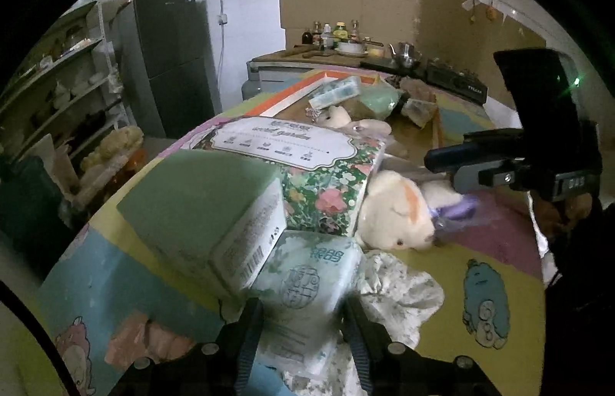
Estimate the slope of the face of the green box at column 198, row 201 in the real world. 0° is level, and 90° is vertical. 4 degrees
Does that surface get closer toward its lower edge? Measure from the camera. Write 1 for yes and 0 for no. 1
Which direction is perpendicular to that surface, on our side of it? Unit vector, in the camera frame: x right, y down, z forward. x=-0.06, y=-0.67, z=-0.74
